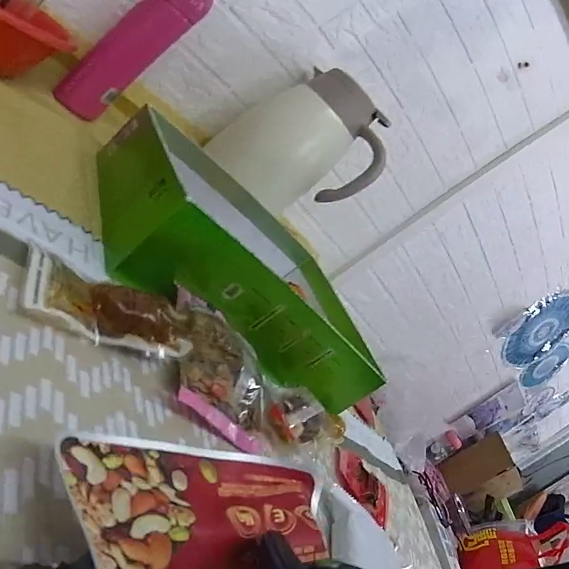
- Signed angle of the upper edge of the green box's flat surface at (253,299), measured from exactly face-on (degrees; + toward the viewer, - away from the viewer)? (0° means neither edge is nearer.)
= 42
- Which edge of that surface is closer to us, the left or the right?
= The left edge.
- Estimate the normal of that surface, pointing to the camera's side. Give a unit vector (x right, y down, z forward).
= x=0.28, y=0.63, z=-0.72
